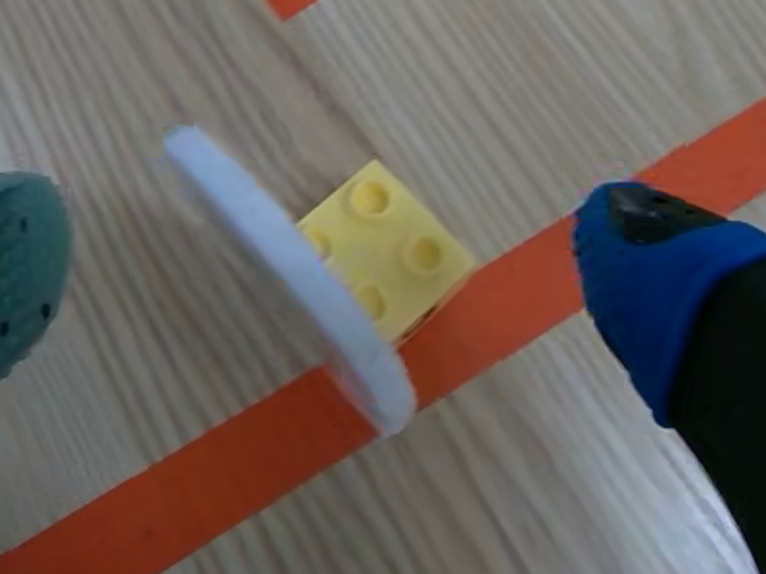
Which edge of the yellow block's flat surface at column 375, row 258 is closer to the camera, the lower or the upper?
lower
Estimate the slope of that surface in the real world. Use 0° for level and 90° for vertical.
4 deg
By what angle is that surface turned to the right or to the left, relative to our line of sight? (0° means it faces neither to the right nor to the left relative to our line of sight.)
right by 2 deg
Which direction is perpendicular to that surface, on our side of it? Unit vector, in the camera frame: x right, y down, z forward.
(0.04, -0.22, -0.97)
